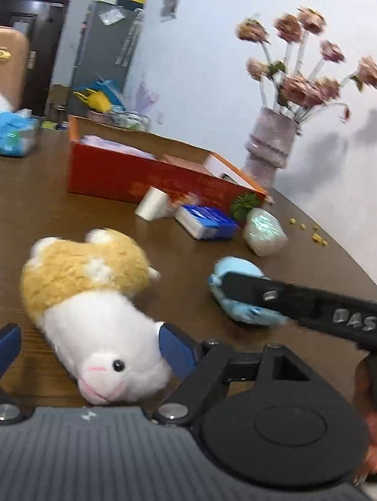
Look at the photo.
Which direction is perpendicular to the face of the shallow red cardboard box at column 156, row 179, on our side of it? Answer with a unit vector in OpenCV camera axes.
(0.33, 0.62, -0.71)

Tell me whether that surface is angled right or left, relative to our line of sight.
right

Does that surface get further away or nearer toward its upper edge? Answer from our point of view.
nearer

